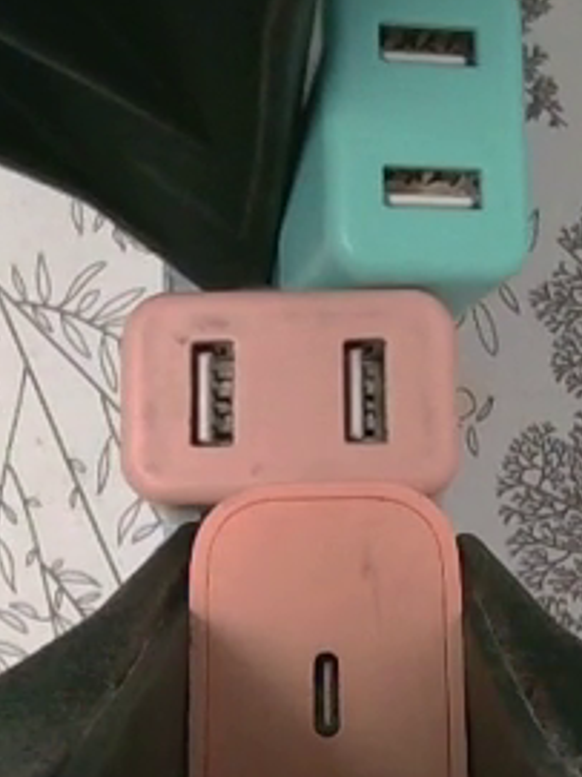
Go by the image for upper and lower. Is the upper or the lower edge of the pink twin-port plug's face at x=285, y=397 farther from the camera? upper
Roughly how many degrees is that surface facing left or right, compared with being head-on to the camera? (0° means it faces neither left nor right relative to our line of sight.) left by 4 deg
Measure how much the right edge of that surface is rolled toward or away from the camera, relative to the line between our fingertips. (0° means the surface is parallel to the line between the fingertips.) toward by 1 deg
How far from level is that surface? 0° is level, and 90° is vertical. 4 deg
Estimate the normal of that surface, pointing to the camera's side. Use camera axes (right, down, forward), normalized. (-0.06, -0.16, -0.99)
